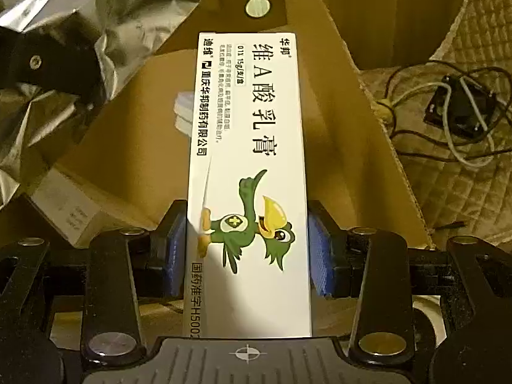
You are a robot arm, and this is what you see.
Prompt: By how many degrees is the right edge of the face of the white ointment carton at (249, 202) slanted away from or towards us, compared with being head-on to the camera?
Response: 1 degree towards us

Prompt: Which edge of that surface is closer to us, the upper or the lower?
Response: the lower edge

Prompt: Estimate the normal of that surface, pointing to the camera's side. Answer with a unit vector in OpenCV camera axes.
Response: x=-0.01, y=-0.37, z=-0.93

